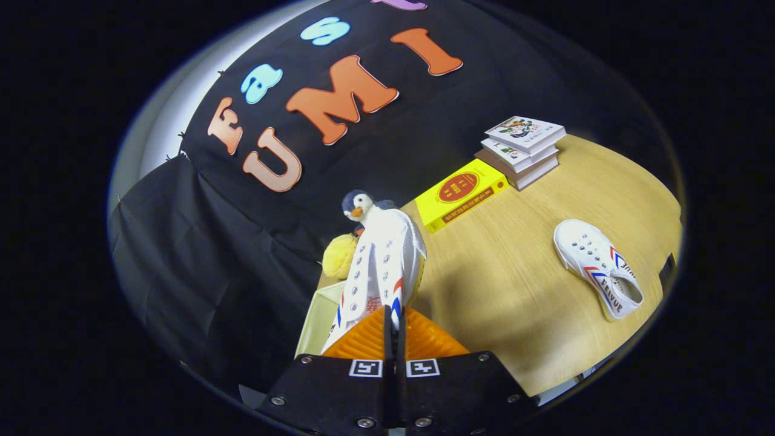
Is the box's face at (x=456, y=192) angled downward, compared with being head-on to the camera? No
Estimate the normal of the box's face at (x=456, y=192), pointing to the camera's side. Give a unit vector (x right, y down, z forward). [-0.63, -0.63, -0.46]
